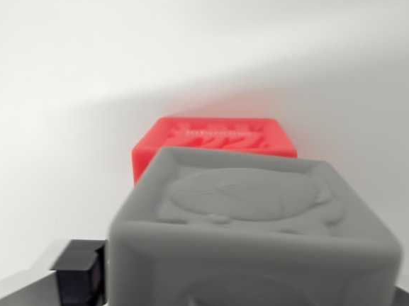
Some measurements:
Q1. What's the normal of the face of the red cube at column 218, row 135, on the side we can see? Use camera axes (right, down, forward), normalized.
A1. (0.00, -0.95, -0.30)

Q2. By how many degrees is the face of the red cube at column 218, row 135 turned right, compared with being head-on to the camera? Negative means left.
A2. 2

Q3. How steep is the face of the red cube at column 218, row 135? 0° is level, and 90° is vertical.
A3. 88°.

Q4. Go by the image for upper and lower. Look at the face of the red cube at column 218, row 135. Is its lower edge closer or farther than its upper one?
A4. Closer.

